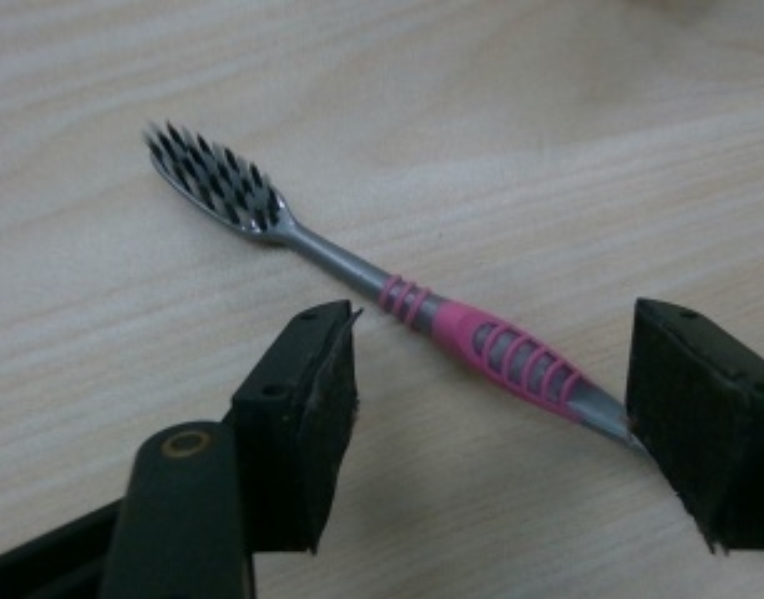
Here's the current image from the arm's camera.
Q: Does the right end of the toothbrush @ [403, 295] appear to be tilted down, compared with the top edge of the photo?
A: Yes
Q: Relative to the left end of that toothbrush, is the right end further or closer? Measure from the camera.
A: Closer
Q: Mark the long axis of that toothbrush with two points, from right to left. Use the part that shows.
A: [646, 438] and [140, 141]
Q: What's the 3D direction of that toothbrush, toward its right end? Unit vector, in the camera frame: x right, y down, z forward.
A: x=0.84, y=0.50, z=-0.19
